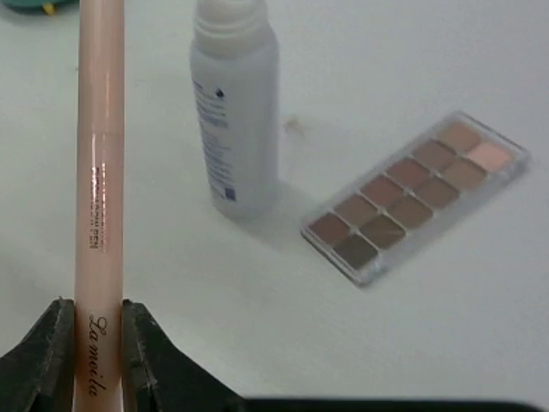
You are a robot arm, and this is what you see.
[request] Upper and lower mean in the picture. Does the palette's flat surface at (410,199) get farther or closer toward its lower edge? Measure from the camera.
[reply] Closer.
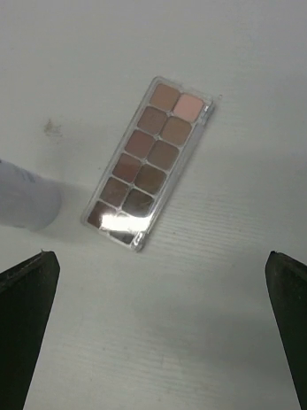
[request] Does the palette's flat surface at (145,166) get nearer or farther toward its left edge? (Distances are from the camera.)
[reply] Farther.
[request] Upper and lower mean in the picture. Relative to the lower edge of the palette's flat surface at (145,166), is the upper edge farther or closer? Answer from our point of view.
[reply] Farther.
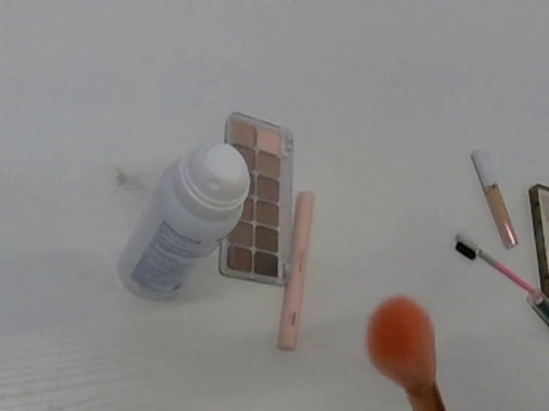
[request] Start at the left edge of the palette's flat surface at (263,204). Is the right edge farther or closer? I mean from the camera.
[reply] Farther.
